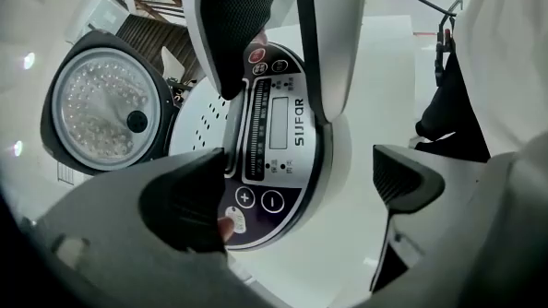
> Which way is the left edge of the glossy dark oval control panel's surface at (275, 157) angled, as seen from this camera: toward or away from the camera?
away from the camera
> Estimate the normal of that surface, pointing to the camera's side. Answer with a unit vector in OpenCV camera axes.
(-0.32, -0.01, -0.95)
